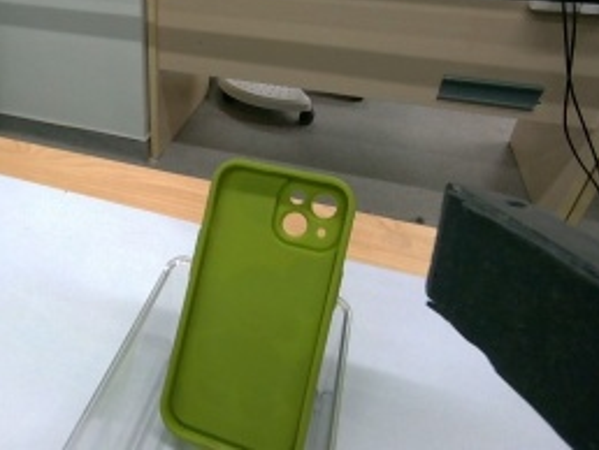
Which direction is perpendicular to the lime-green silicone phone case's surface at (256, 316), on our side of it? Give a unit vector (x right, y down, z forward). x=-0.02, y=-0.05, z=-1.00
